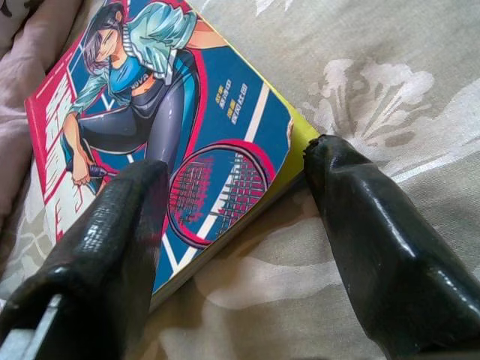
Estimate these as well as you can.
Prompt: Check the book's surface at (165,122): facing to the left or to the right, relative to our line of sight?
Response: left

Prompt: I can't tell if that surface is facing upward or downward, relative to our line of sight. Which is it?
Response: up

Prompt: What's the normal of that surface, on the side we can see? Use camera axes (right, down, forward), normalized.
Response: (-0.55, -0.22, -0.81)

